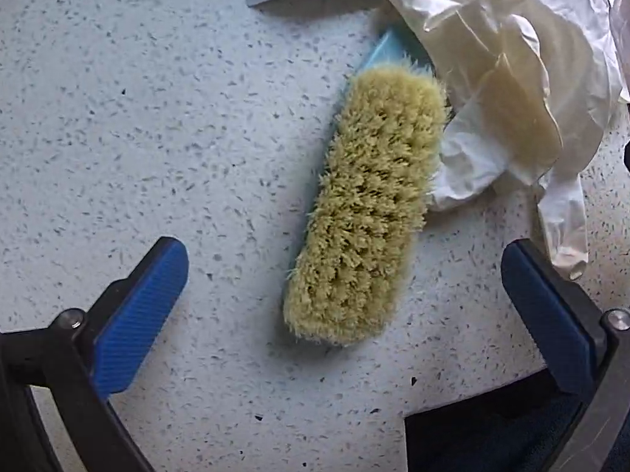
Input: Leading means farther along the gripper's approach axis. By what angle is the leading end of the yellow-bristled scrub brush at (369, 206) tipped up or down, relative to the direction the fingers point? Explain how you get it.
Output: Ends: upper (402, 63); lower (331, 347)
Axis, lower to upper (right, down, forward): [0.25, -0.96, -0.09]
Fingers: [0.05, -0.53, 0.85]
Result: 63 degrees up
